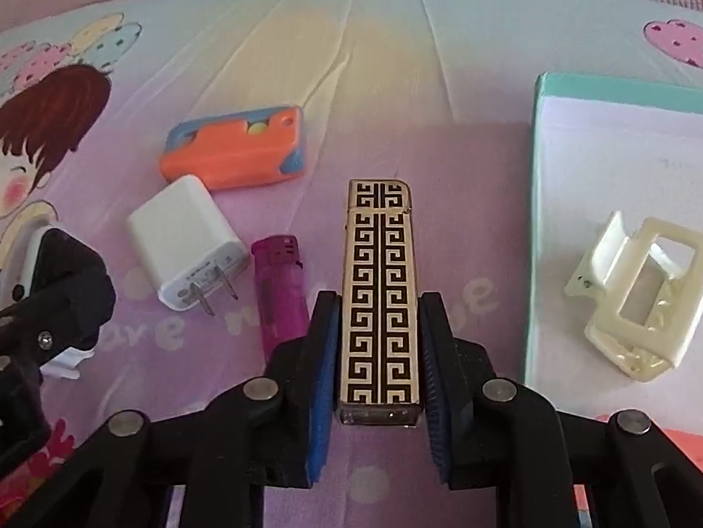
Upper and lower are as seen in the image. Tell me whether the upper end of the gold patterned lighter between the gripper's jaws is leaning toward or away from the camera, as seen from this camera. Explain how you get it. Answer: Ends: upper (378, 179); lower (380, 425)
Axis, lower to upper (right, down, forward): (0.04, -0.75, 0.66)
Result: Away
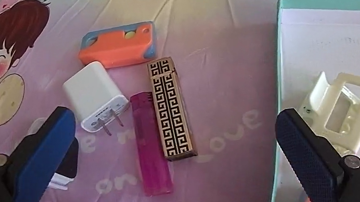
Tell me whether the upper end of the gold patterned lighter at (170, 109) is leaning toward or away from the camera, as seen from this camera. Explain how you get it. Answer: Ends: upper (160, 58); lower (180, 159)
Axis, lower to upper (right, down, forward): (-0.20, -0.88, 0.43)
Result: Away
